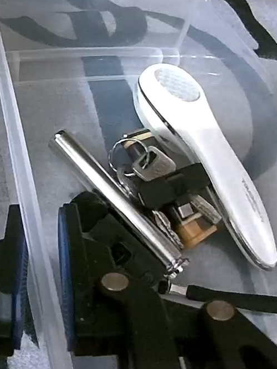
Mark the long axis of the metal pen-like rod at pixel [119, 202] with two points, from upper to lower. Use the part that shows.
[56, 133] and [182, 269]
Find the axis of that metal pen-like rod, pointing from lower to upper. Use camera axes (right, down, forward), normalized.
(-0.69, -0.70, 0.17)
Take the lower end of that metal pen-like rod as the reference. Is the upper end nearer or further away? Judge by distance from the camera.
further away
